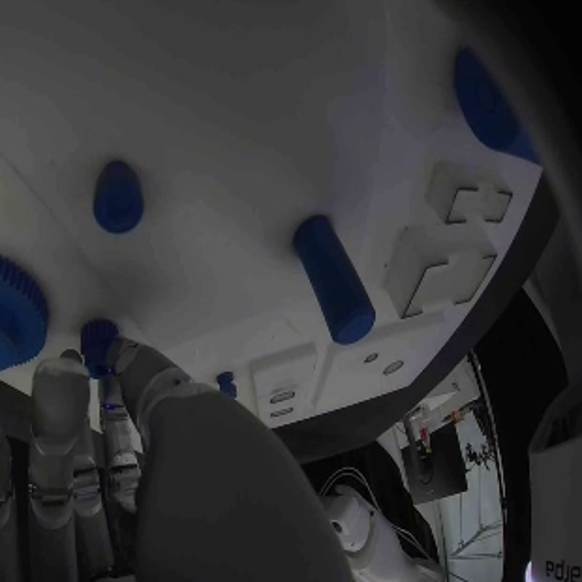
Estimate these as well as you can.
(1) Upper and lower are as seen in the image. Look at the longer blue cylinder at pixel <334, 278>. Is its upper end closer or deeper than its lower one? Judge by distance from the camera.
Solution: deeper
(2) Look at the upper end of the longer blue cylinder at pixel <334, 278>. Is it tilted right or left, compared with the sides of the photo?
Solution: left
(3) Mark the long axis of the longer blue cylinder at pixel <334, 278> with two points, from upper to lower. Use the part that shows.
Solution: <304, 220> and <359, 339>
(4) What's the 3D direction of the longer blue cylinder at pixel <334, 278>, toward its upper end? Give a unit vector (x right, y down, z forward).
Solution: (-0.36, -0.76, 0.54)
